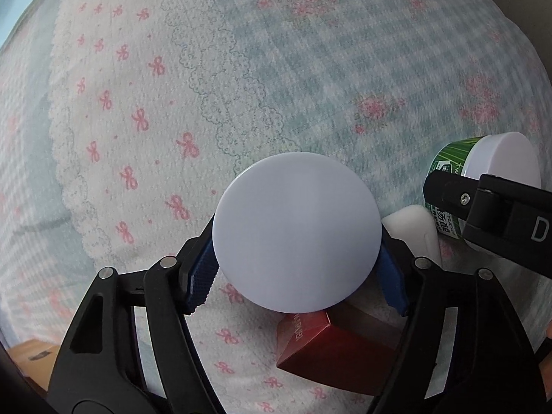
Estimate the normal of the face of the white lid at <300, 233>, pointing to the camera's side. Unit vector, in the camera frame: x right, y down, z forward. (-0.03, 0.10, -0.99)
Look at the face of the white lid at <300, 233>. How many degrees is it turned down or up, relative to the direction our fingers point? Up by 22°
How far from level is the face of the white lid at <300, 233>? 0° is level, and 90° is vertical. 2°
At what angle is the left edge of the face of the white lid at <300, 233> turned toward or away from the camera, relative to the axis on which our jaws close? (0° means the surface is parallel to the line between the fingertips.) Toward the camera by 2°
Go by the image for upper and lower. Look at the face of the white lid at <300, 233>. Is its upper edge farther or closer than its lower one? Closer
